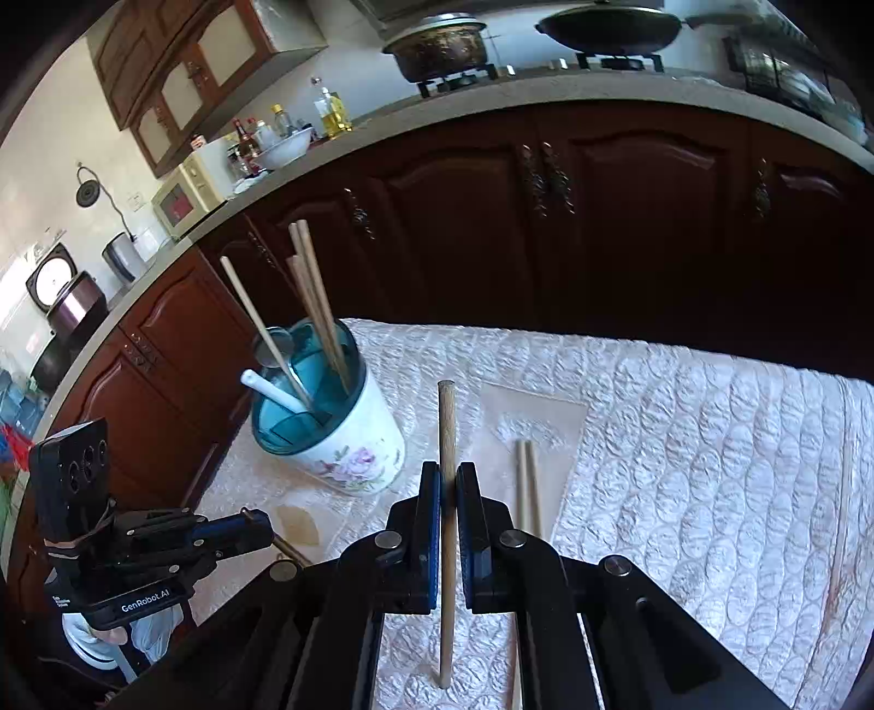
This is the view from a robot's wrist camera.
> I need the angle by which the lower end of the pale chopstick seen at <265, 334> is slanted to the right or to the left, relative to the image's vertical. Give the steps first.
Ends: lower <313, 410>; upper <222, 256>
Result: right by 31 degrees
